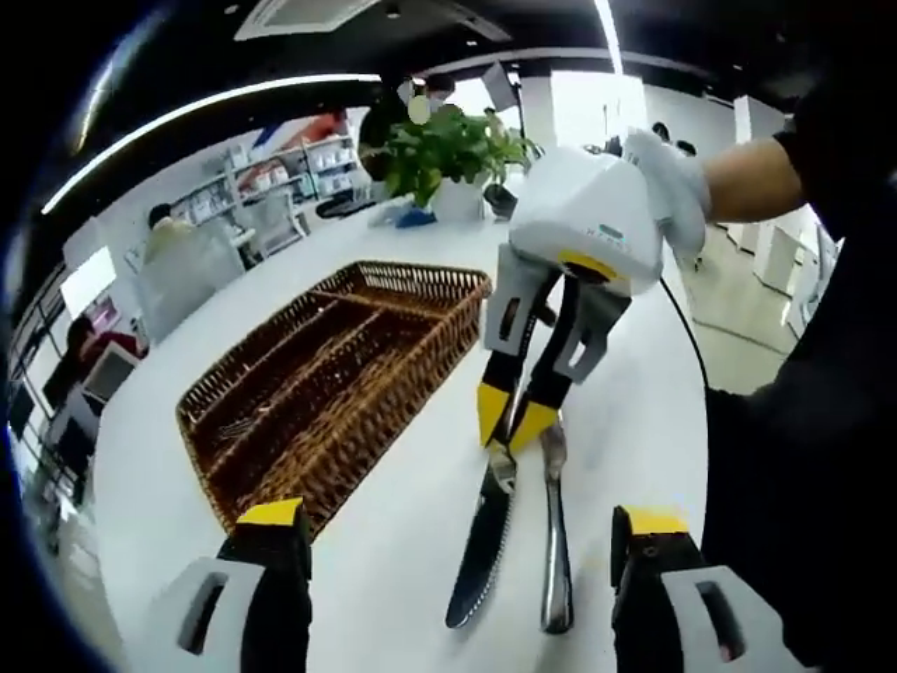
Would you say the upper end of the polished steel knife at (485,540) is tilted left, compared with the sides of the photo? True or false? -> False.
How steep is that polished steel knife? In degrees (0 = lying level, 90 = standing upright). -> 1 degree.
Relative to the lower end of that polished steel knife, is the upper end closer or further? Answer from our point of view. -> Further.
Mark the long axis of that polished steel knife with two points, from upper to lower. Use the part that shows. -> (506,448) and (459,630)
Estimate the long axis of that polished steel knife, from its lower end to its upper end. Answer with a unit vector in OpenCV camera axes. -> [0.29, -0.59, 0.75]
